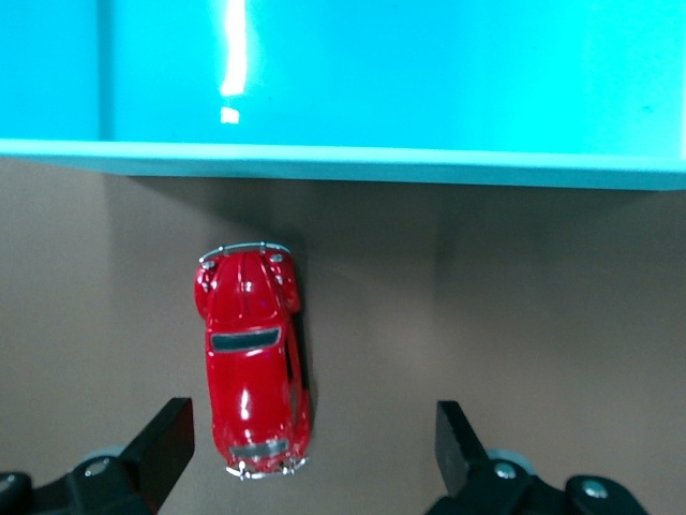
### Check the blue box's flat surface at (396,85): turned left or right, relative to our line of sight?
Right.

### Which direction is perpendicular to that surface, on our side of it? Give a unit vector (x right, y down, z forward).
x=0.08, y=0.03, z=-1.00

